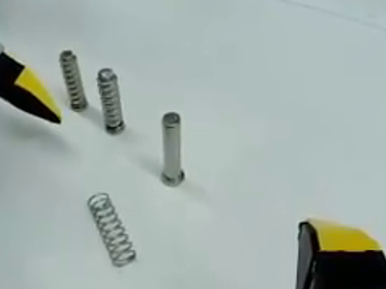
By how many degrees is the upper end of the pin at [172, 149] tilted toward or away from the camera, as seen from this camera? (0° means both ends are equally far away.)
48 degrees toward.

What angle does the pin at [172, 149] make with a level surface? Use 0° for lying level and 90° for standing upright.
89 degrees.

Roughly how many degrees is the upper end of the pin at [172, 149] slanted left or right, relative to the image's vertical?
1 degree left.

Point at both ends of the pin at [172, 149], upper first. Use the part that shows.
[171, 112] and [172, 185]

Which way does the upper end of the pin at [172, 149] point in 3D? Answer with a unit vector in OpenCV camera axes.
(0.02, -0.69, -0.73)

